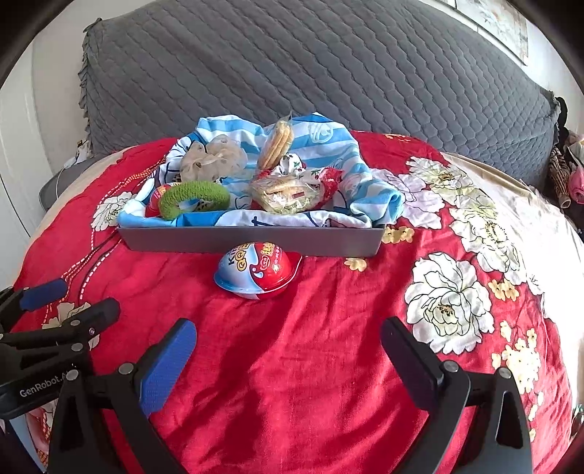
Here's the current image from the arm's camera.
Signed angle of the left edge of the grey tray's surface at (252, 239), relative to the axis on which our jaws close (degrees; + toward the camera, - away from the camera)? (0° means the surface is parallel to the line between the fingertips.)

-4

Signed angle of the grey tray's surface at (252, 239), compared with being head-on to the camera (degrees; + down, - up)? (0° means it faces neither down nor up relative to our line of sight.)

44

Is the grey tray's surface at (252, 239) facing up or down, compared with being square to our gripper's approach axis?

down

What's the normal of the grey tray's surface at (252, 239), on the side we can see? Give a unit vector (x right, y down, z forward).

[-0.06, 0.67, -0.74]

